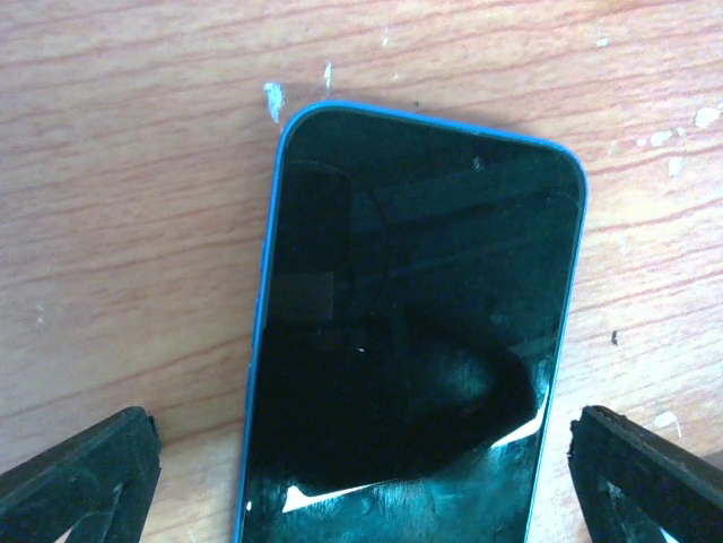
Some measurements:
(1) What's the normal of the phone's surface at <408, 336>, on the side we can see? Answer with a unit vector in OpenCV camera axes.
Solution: (0.20, 0.12, -0.97)
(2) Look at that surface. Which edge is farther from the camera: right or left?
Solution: The right edge
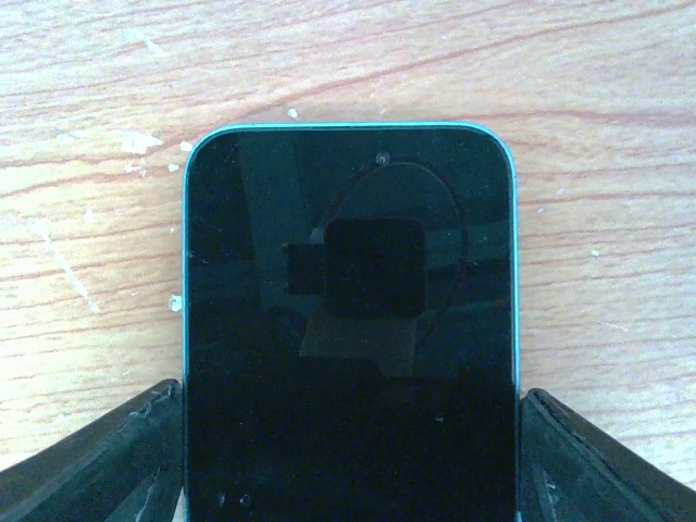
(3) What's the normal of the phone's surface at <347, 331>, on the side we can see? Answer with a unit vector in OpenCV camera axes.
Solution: (0.00, -0.03, -1.00)
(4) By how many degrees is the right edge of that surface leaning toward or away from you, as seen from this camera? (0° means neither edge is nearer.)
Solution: 0°
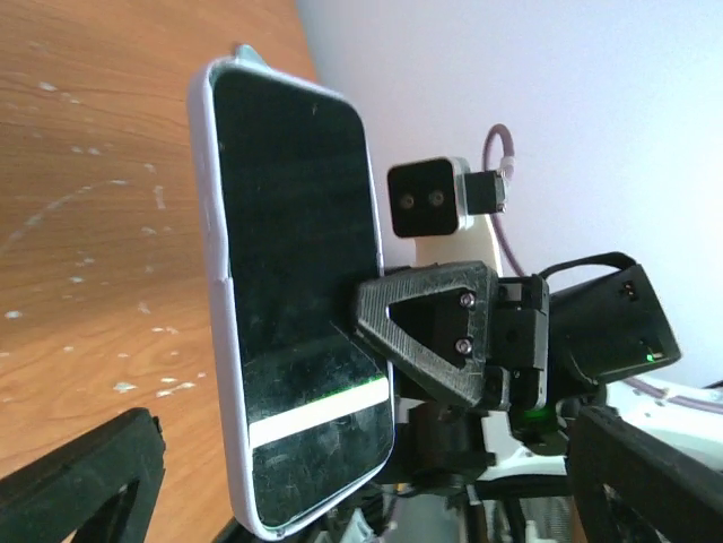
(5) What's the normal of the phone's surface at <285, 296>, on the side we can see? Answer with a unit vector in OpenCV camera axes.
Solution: (0.74, -0.07, -0.67)
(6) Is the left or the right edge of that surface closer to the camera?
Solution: The left edge
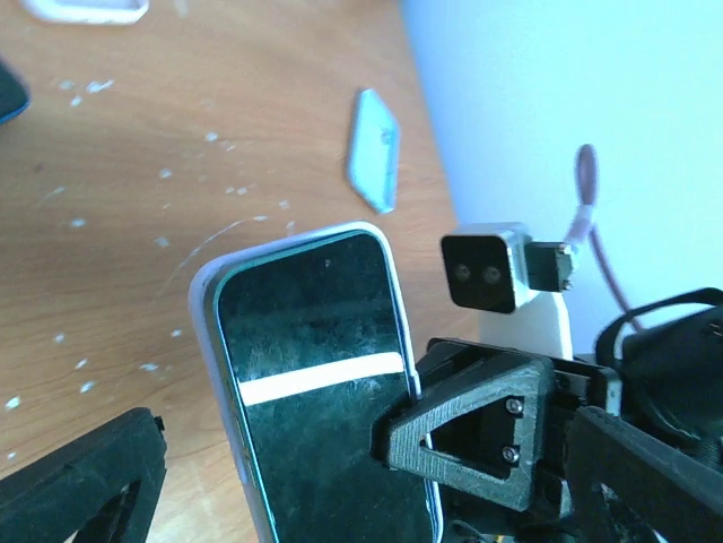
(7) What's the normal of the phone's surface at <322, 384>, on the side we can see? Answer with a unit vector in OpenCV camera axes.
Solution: (0.63, 0.01, -0.78)
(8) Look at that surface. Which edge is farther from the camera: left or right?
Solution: The right edge
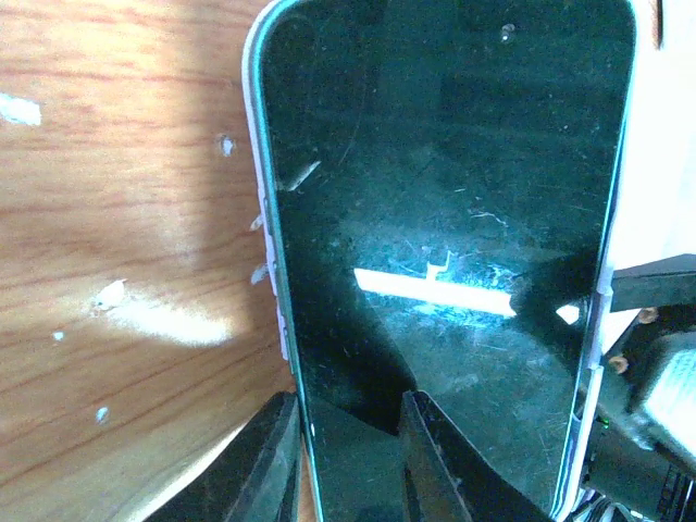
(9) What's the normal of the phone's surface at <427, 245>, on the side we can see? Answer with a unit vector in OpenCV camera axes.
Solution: (0.12, 0.29, -0.95)
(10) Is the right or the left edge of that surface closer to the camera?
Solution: The left edge
